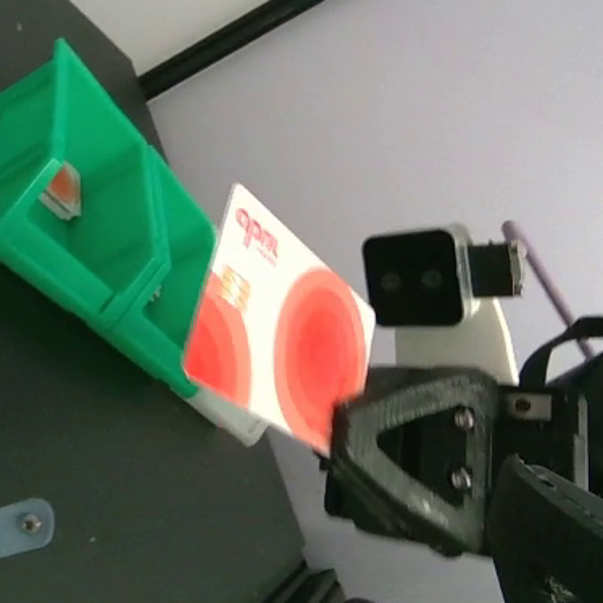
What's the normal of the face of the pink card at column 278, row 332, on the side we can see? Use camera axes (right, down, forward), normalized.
(0.82, -0.04, -0.56)
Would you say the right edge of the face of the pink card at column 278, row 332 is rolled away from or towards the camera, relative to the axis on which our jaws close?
away
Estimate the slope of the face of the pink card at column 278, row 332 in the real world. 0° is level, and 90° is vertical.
31 degrees
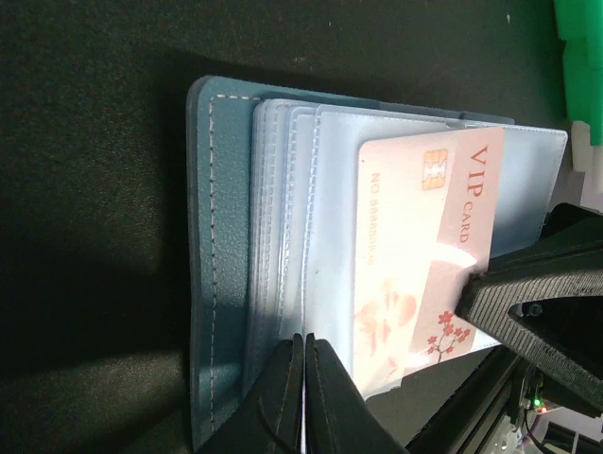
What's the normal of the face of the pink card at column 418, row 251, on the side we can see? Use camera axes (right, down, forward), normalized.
(0.50, 0.30, -0.81)
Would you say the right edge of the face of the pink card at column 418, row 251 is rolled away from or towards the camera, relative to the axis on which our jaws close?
away
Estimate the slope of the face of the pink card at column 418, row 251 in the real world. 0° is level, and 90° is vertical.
18 degrees
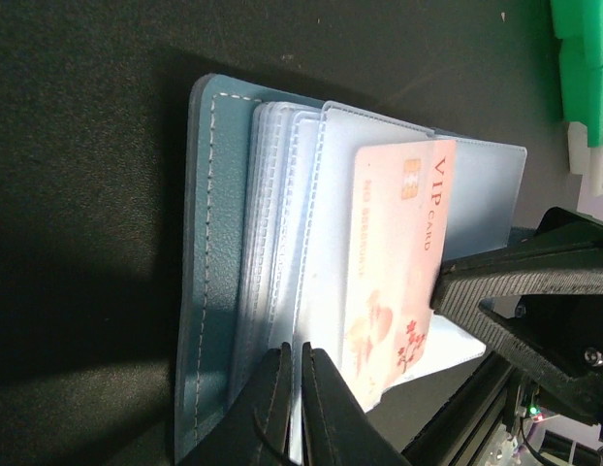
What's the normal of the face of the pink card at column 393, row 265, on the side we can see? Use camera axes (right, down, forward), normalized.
(0.69, 0.20, -0.69)
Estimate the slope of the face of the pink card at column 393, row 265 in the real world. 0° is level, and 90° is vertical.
5 degrees
